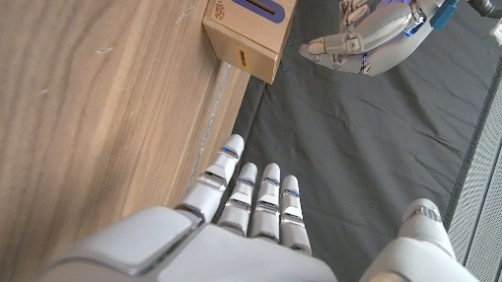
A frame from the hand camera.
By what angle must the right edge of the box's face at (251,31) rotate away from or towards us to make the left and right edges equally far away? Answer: turn it away from us by 1 degree
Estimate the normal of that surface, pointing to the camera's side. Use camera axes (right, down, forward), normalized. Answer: [-0.04, -0.03, -1.00]
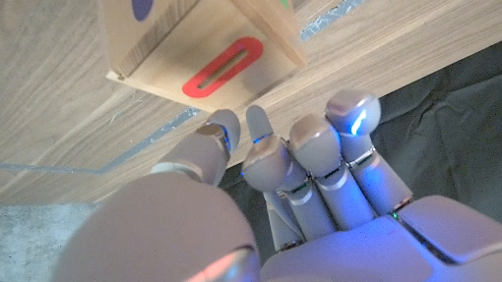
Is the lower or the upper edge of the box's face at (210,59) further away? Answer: the lower edge
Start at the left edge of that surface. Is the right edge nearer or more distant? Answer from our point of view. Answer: more distant
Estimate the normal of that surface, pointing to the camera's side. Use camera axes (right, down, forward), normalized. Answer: [0.21, 0.91, -0.37]
